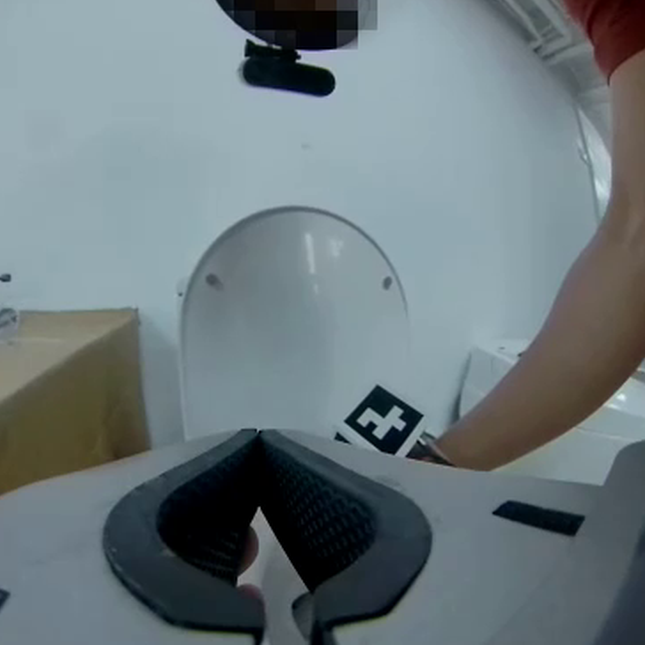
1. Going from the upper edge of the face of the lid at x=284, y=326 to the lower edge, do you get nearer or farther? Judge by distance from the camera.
Farther.
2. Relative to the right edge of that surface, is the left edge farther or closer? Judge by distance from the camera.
Closer.
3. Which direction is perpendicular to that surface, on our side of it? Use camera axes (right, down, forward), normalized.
(0.48, 0.12, -0.87)
